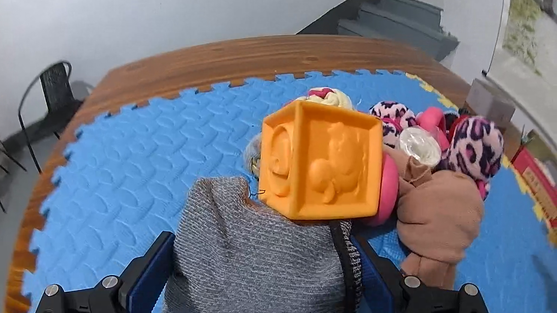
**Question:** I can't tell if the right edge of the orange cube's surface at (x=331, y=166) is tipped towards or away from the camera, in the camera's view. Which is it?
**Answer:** Away from the camera

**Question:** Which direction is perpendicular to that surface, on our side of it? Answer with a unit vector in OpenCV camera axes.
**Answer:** (0.35, -0.03, -0.93)

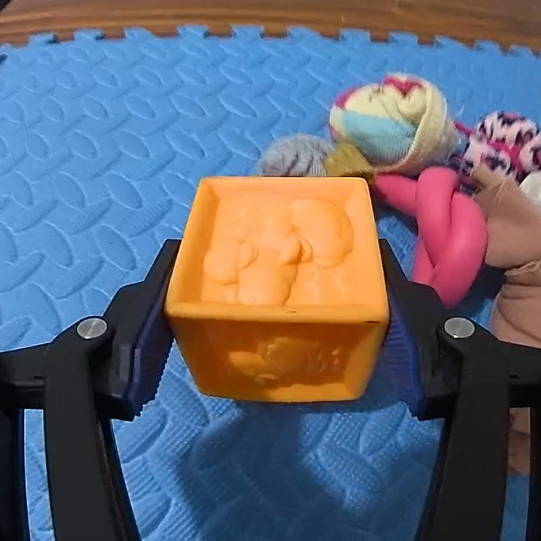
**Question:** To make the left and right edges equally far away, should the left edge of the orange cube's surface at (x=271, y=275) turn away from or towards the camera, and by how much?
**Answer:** Turn it towards the camera by 5°

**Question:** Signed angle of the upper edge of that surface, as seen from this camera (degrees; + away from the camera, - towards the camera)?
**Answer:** 36

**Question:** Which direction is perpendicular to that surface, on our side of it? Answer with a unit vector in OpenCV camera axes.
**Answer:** (-0.08, -0.60, -0.79)

